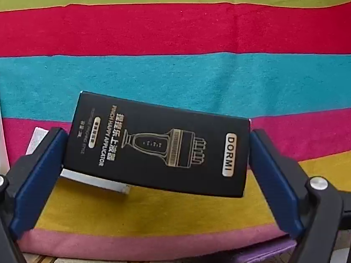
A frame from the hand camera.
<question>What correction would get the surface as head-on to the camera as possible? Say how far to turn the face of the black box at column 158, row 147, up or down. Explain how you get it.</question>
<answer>Normal (right, down, forward): x=0.09, y=-0.23, z=-0.97
Result: turn it 10 degrees down</answer>
